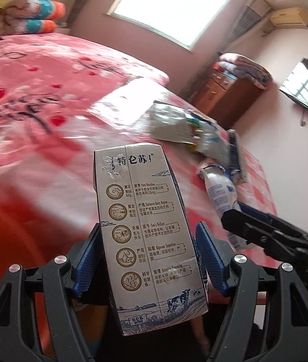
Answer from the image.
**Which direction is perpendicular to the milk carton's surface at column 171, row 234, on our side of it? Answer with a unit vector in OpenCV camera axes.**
(0.21, -0.48, -0.85)

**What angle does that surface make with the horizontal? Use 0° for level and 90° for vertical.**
20°

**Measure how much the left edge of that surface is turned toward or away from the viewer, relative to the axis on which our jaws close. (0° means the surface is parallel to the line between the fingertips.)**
10° toward

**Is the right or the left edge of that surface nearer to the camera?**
left

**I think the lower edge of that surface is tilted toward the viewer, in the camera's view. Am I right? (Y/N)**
Y

